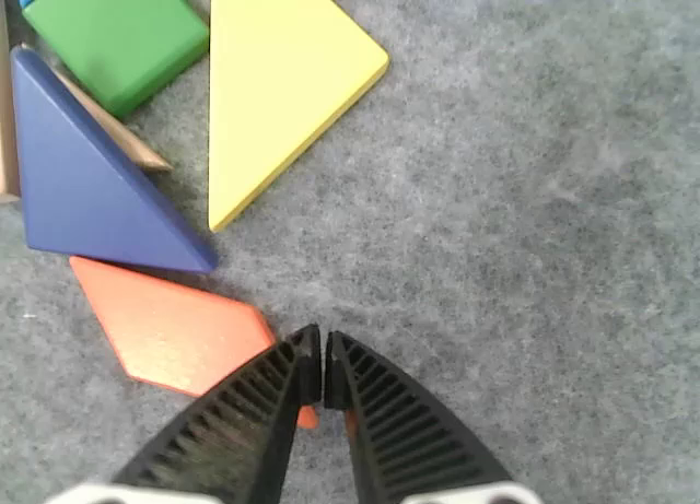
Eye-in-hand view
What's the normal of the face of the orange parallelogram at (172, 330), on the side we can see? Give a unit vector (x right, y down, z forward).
[0.03, -0.03, -1.00]
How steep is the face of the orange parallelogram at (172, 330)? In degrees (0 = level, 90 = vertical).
2°
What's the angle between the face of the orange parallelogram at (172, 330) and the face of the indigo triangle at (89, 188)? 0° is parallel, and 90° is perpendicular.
16°
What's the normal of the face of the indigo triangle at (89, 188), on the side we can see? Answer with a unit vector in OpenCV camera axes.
[-0.05, 0.24, -0.97]
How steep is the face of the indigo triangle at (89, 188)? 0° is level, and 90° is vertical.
18°
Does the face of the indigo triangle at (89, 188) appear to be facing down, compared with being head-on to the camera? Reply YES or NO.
YES
